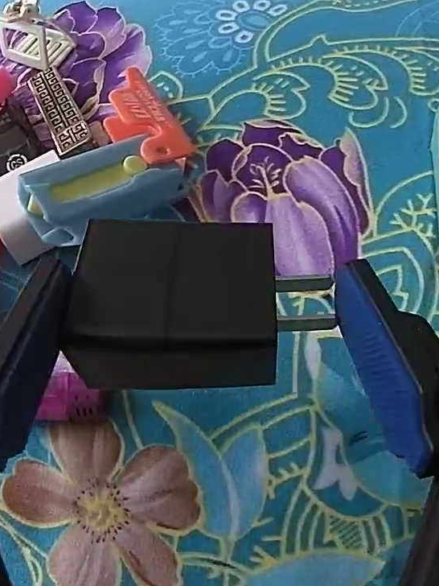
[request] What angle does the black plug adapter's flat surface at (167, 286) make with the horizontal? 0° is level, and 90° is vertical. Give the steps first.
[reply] Normal (right, down, forward): (-0.04, -0.41, -0.91)
Up: (-0.13, -0.40, -0.91)
Result: 5 degrees
